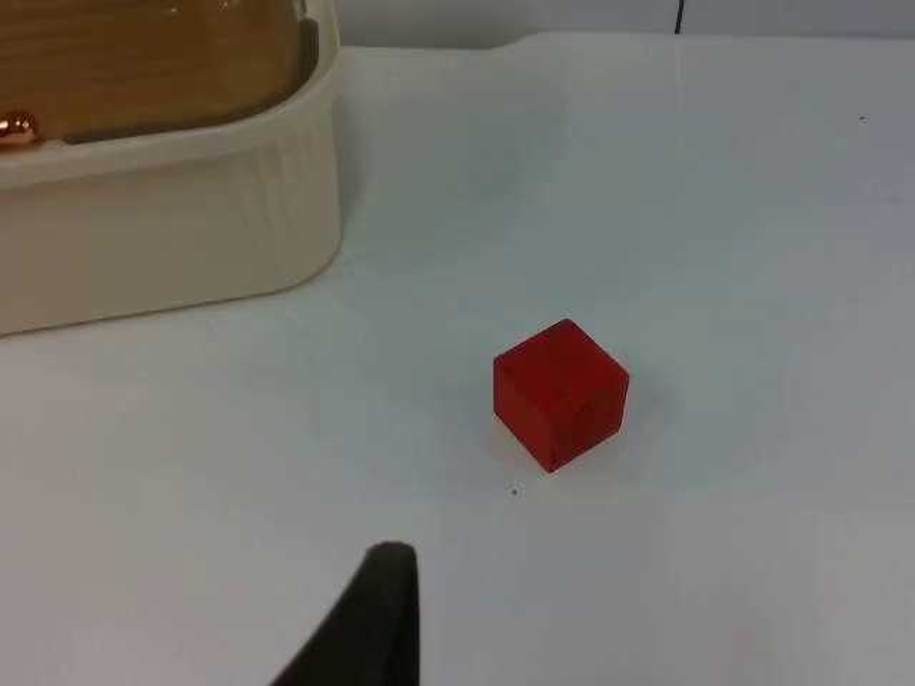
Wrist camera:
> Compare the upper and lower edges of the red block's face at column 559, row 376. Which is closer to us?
lower
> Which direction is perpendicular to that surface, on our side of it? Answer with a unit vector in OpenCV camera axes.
(-0.05, -0.64, -0.77)
